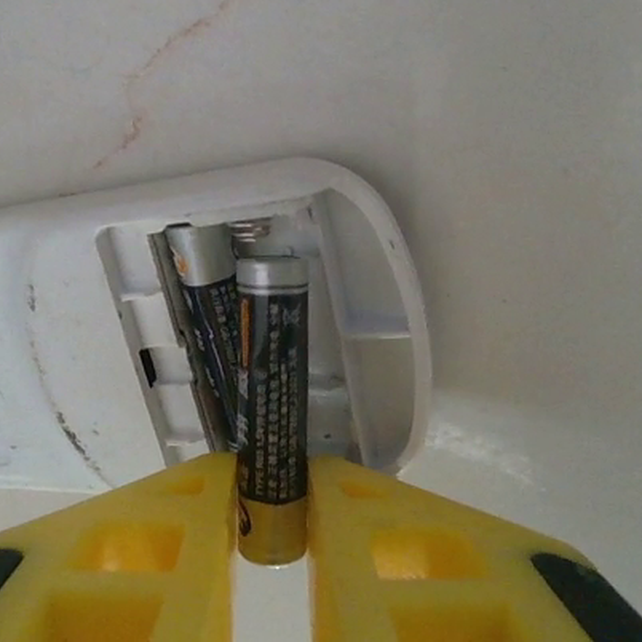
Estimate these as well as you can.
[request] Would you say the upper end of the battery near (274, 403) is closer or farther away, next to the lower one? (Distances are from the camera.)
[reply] Closer.
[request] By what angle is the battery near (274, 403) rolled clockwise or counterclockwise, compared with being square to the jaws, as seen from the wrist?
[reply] 1 degree clockwise.
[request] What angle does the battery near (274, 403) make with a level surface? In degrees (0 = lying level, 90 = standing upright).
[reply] 12 degrees.
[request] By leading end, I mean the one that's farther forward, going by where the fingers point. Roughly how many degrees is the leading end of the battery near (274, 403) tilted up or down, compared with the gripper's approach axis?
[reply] 71 degrees up.
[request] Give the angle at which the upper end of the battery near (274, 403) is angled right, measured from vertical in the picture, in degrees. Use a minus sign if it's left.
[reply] 1
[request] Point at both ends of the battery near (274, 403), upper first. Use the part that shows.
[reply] (276, 257) and (271, 564)
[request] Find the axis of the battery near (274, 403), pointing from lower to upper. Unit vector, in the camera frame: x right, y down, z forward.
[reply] x=0.03, y=-0.97, z=-0.24
